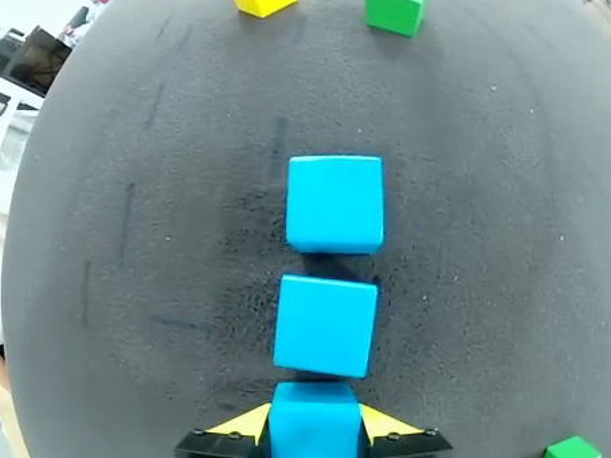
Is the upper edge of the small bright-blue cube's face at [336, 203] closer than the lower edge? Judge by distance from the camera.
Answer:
No
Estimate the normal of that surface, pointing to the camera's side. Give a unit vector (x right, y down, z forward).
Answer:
(-0.10, -0.19, -0.98)
